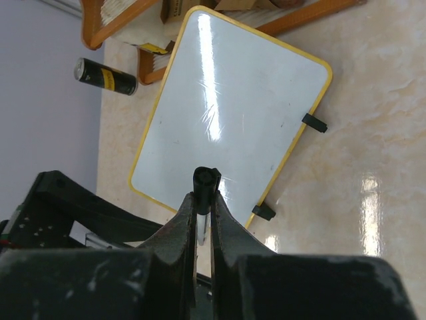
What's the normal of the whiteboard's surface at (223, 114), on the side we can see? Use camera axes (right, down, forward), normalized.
x=-0.18, y=0.27, z=-0.94
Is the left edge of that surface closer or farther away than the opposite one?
farther away
